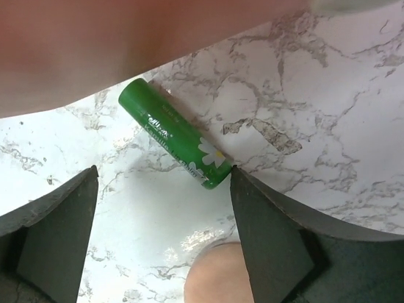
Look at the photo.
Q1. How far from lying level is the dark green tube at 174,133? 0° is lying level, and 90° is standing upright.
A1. 2°

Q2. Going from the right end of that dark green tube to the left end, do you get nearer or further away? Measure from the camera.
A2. further away

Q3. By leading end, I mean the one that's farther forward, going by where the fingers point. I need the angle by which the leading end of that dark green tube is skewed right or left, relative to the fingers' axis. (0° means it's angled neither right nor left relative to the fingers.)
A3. left by 46°

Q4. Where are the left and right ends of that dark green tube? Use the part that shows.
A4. 126,87 and 221,180

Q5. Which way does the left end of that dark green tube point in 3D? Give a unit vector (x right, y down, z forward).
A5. [-0.71, -0.70, 0.10]

